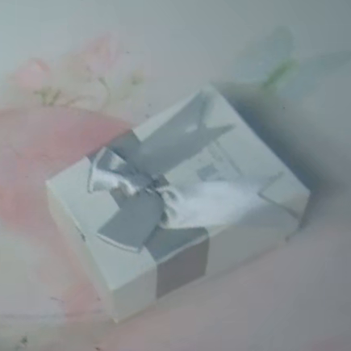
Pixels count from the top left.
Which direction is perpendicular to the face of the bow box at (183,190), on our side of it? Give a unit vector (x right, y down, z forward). [0.03, -0.64, -0.77]
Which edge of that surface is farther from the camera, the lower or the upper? The upper edge
